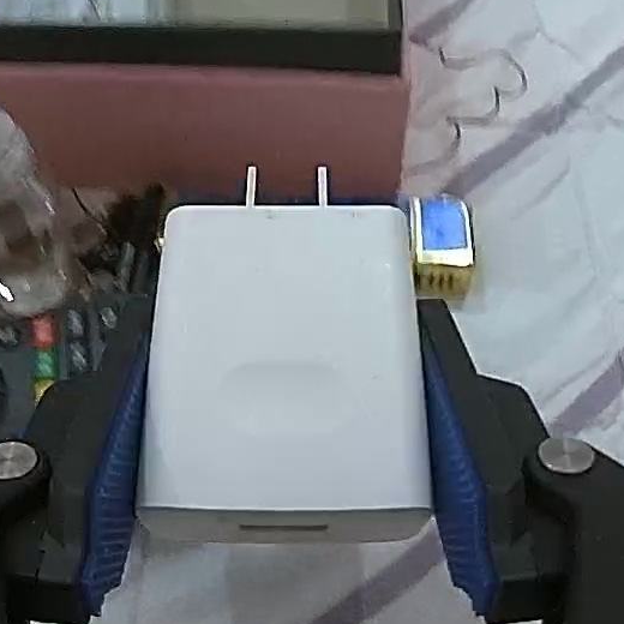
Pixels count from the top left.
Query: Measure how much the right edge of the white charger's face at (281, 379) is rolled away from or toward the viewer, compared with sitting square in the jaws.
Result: toward by 1 deg
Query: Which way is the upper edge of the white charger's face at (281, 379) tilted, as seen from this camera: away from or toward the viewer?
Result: away
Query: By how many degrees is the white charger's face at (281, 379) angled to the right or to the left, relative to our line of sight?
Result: 0 deg
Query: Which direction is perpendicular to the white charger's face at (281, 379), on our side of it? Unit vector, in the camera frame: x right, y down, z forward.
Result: x=0.03, y=-0.46, z=-0.89
